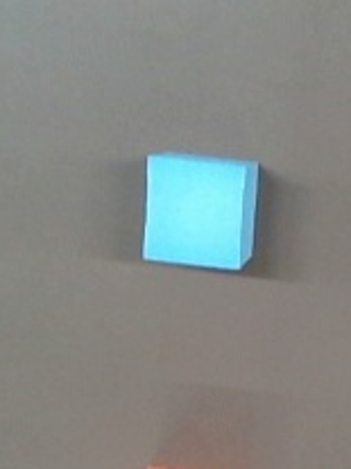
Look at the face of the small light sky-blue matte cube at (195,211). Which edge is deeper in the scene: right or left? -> Left.
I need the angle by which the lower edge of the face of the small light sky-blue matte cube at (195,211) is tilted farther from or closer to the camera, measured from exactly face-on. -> Farther by 5 degrees.
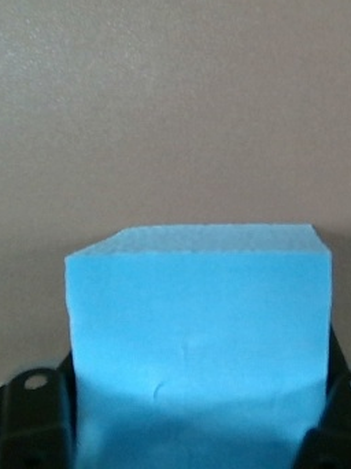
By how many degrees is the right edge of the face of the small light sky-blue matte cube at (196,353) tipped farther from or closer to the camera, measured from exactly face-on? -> Closer by 4 degrees.
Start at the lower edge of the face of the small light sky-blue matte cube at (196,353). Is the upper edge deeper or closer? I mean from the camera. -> Closer.
